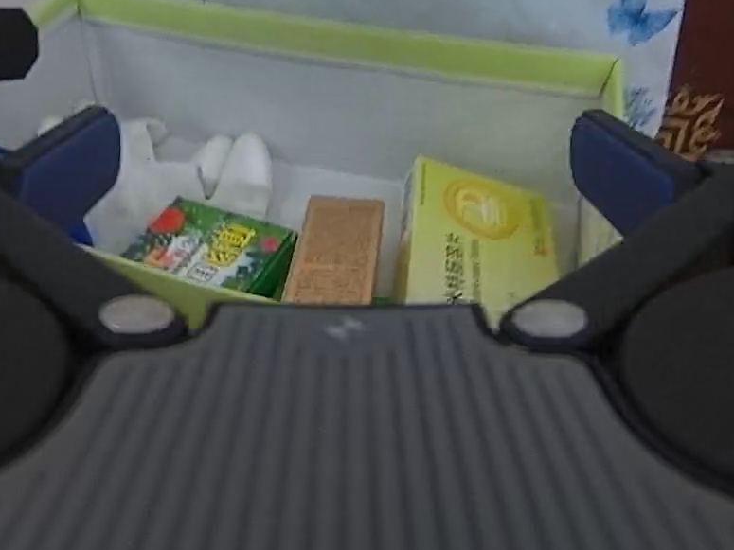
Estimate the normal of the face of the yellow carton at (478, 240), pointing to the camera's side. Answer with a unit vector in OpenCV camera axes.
[0.31, -0.60, -0.74]
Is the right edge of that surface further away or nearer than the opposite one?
Further away
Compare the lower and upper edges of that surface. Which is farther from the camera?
The upper edge
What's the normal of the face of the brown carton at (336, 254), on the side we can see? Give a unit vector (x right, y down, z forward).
[0.02, -0.68, -0.73]
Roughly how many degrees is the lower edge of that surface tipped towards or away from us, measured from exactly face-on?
45 deg towards us
